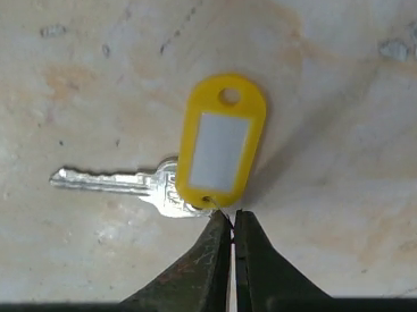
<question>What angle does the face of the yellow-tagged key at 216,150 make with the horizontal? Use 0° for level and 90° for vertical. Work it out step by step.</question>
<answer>Normal (right, down, forward): (-0.06, 0.63, -0.78)
Up: (-0.04, 0.67, -0.74)
Result: 4°</answer>
